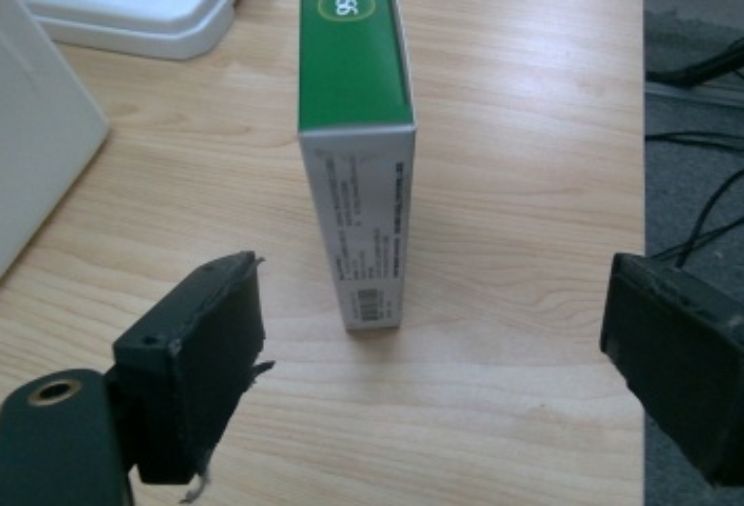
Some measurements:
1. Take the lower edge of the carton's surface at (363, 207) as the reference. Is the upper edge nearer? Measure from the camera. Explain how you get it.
Normal (right, down, forward): (0.06, 0.87, -0.49)
Result: yes
